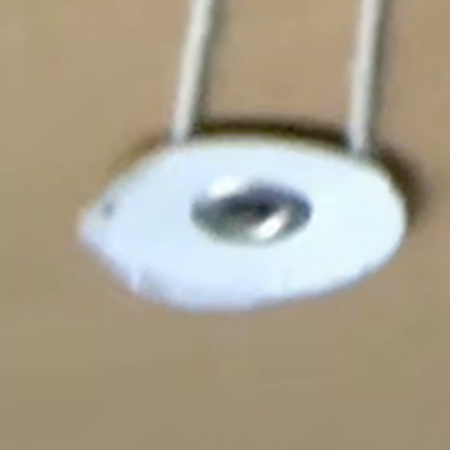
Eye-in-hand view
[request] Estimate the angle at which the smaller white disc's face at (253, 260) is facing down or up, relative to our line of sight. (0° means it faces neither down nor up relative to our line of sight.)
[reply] 64° down.
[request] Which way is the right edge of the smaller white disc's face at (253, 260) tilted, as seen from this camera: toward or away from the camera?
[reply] Toward.
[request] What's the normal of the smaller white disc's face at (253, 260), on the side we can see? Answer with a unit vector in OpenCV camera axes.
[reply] [-0.21, 0.88, -0.43]
